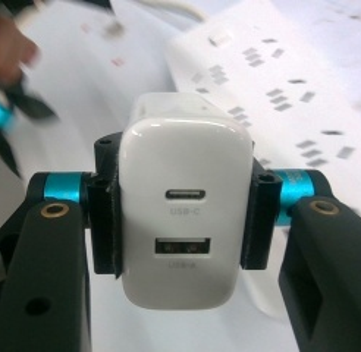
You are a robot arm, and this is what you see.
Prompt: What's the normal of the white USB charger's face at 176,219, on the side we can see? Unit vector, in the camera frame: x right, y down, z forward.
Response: [0.06, 0.34, -0.94]

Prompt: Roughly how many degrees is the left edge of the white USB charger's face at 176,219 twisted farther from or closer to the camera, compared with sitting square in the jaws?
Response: 3° farther from the camera

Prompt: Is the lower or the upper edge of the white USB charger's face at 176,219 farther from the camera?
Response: the lower edge

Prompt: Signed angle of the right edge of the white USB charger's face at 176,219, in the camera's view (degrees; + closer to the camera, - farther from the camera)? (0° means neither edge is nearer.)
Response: -3

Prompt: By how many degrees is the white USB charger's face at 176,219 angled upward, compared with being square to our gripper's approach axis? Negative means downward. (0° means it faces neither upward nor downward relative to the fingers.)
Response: -2

